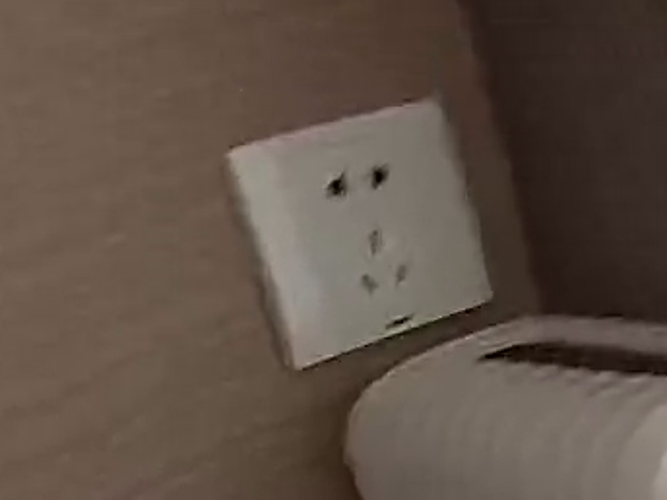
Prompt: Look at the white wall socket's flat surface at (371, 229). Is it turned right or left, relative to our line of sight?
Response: Right

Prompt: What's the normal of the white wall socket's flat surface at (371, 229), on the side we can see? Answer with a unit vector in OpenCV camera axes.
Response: x=0.49, y=-0.07, z=-0.87

